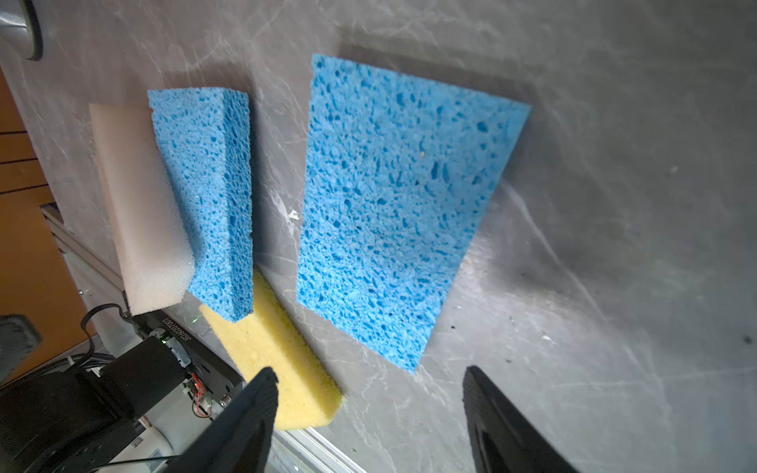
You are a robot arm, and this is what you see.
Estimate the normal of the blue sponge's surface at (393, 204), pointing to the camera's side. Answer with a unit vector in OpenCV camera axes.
x=-0.43, y=0.39, z=-0.82
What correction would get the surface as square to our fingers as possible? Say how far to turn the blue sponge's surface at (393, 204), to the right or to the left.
turn it to the right by 28 degrees
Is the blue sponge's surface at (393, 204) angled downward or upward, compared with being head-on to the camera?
downward
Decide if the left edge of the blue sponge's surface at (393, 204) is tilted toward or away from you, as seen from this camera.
away from me
